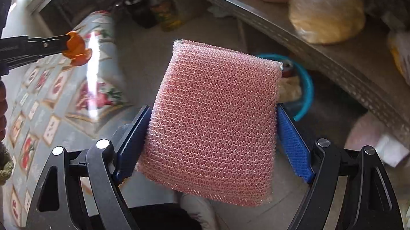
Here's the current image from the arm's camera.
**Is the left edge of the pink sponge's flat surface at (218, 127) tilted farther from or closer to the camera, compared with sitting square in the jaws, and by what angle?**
Closer to the camera by 3°.

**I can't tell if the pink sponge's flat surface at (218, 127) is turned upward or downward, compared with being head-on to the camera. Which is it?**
Upward.

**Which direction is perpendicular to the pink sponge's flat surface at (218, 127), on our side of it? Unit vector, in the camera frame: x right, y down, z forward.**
[0.00, -0.24, -0.97]

